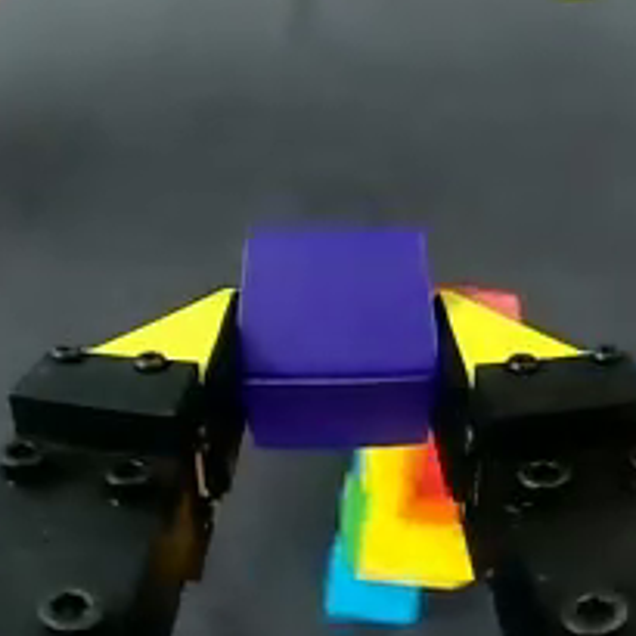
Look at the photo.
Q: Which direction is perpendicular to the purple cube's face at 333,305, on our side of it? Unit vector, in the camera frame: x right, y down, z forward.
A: (-0.03, -0.53, -0.85)
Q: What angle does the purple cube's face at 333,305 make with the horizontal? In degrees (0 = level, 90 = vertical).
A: 4 degrees
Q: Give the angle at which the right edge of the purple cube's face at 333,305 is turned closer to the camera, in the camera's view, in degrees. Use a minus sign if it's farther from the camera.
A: 1
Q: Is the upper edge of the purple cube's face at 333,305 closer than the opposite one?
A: no
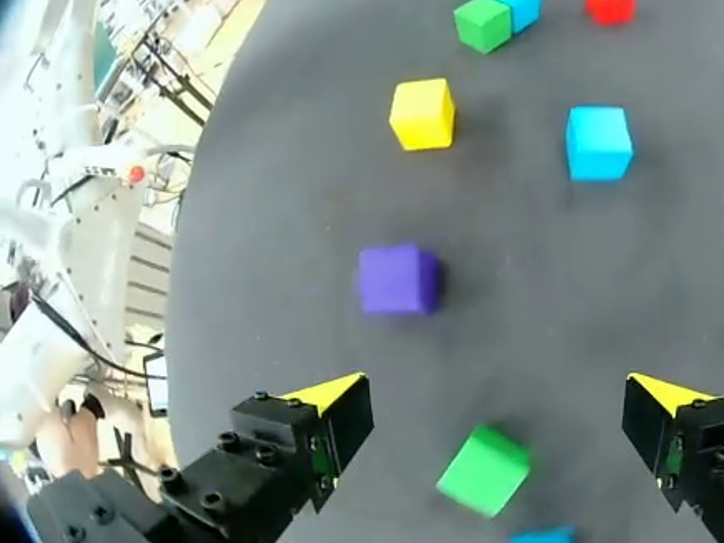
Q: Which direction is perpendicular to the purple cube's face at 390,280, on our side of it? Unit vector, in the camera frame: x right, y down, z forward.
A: (-0.44, -0.20, -0.88)
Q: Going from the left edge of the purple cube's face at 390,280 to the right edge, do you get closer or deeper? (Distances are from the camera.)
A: closer
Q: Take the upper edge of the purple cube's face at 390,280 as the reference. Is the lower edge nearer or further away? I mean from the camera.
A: nearer
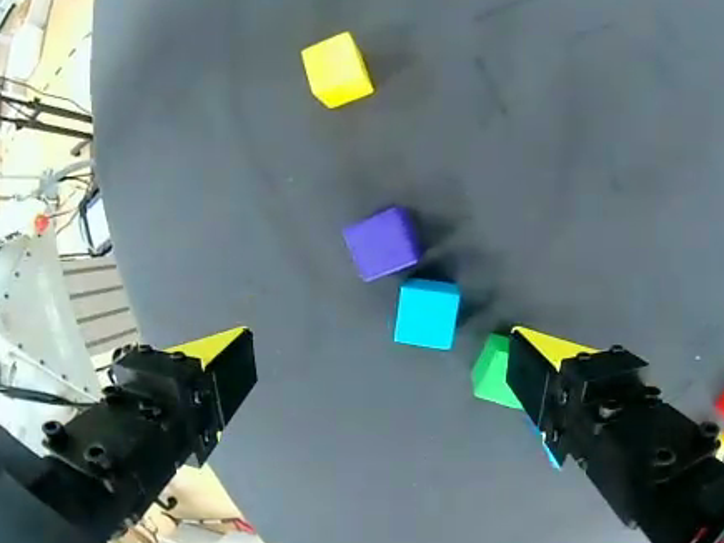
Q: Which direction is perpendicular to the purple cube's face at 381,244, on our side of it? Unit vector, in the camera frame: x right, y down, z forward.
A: (-0.23, 0.17, -0.96)
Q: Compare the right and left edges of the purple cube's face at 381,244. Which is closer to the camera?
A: the right edge
